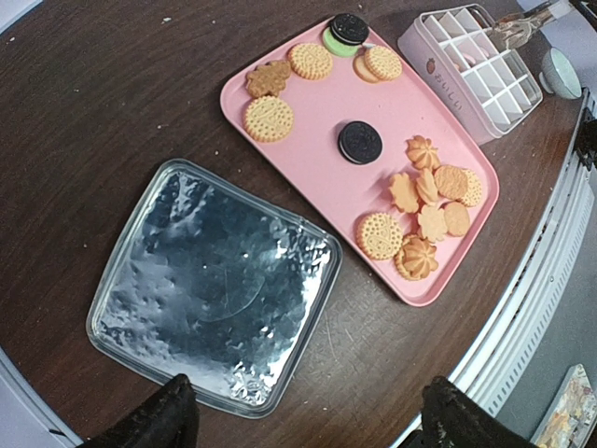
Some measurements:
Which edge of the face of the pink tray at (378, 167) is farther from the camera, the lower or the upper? the upper edge
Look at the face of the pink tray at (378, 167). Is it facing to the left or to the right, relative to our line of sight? to the right
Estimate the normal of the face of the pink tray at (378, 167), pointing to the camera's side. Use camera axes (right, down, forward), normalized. (0.24, -0.14, -0.96)
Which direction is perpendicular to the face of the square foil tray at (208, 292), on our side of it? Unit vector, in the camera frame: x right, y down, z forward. (0.26, -0.14, -0.95)
